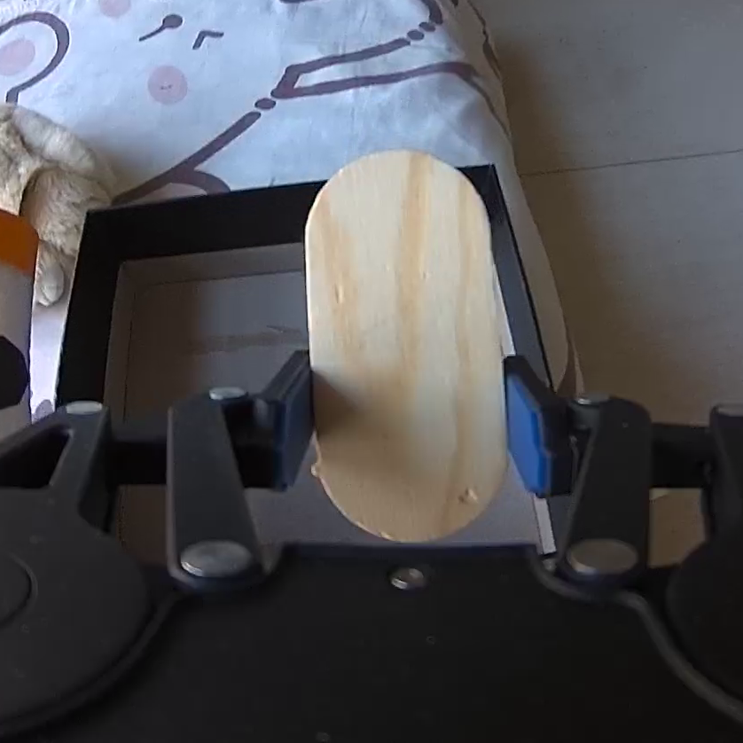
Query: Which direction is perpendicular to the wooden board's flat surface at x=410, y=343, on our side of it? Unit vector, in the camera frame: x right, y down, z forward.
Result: (-0.08, -0.02, -1.00)
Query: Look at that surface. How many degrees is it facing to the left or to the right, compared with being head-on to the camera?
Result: Left by 1 degree.
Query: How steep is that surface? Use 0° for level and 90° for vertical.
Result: 22 degrees.
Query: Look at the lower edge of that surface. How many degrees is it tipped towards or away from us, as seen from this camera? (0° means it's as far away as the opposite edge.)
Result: Towards by 3 degrees.
